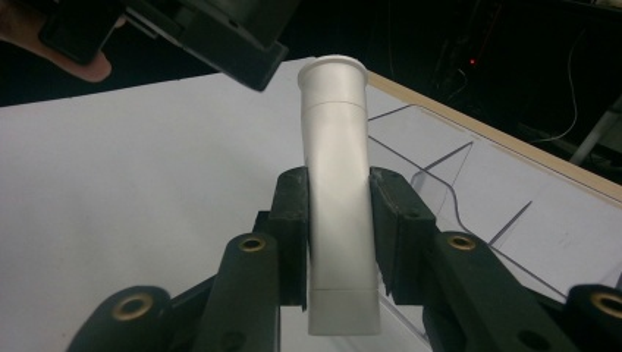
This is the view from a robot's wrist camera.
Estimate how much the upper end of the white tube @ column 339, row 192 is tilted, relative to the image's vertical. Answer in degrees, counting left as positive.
3
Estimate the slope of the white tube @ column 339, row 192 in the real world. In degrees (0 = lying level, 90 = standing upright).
33°
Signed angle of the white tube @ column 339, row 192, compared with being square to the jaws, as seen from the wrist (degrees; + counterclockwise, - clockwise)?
2
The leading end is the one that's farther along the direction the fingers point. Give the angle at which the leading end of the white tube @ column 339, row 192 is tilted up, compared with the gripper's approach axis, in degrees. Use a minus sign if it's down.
53
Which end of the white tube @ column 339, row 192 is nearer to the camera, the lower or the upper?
lower
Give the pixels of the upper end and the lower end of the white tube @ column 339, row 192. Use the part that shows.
column 332, row 56 and column 347, row 334
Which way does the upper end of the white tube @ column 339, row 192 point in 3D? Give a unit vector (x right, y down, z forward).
(-0.02, -0.95, 0.32)
